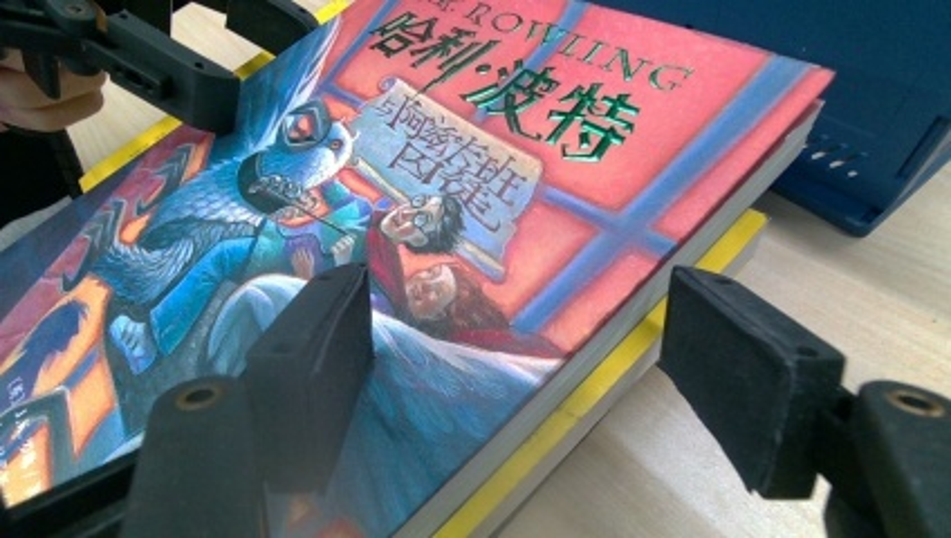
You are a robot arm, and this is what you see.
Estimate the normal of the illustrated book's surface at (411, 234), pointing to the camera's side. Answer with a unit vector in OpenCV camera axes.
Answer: [-0.24, -0.49, -0.84]
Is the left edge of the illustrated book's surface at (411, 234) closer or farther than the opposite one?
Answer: Farther
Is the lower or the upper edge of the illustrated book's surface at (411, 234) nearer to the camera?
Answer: The lower edge
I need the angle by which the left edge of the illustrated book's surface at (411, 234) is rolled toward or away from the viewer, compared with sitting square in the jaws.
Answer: Away from the viewer by 14 deg
